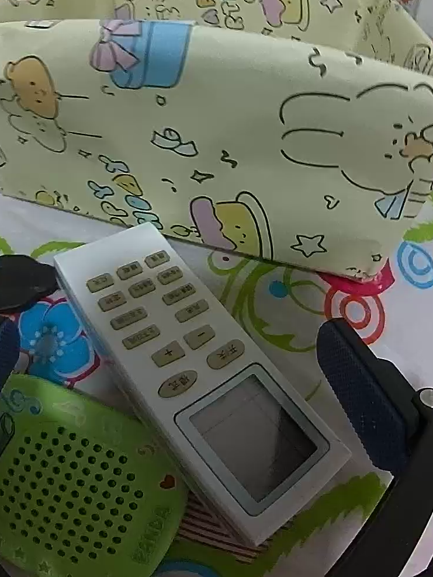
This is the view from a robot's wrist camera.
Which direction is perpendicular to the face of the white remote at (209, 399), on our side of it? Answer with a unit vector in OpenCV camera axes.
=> (0.22, -0.56, -0.80)
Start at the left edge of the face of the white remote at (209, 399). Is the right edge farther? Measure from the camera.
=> yes
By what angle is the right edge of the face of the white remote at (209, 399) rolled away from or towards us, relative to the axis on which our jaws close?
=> away from us by 6 degrees
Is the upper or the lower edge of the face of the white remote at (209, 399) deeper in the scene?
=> the upper edge
